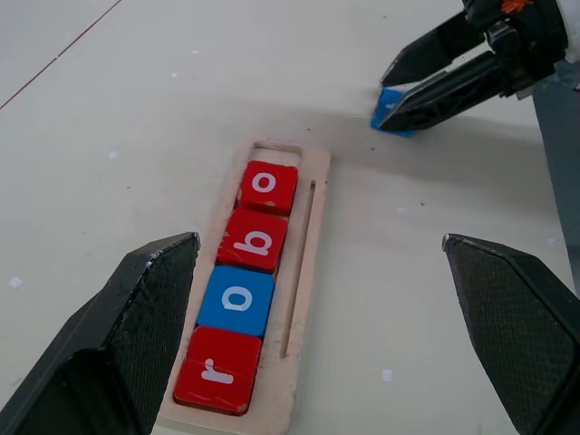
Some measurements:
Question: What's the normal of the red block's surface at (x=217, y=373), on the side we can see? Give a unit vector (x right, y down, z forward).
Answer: [0.04, -0.56, -0.82]

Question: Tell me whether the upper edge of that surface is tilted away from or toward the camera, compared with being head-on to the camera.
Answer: away from the camera

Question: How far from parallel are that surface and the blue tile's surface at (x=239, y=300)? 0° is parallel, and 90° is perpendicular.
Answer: 1 degree

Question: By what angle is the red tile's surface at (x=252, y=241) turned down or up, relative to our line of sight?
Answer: 29 degrees up

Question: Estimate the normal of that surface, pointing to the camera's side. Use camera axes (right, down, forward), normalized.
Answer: [0.06, -0.55, -0.83]

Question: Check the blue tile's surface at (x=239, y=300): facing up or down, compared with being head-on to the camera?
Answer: up

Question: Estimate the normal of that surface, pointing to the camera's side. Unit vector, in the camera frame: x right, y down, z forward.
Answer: [0.05, -0.58, -0.81]

